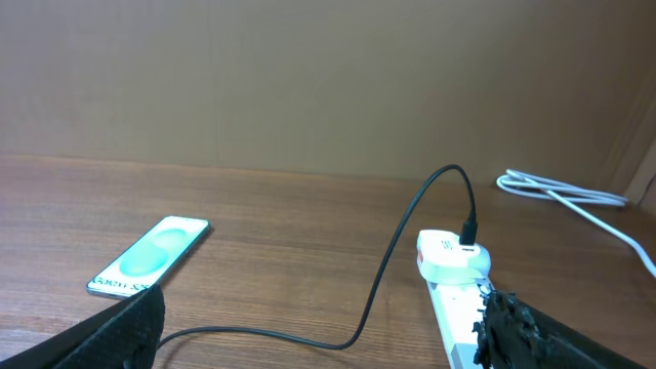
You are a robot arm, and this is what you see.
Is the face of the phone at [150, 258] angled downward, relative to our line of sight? No
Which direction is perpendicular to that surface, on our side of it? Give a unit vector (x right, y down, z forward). [0.03, -0.90, -0.44]
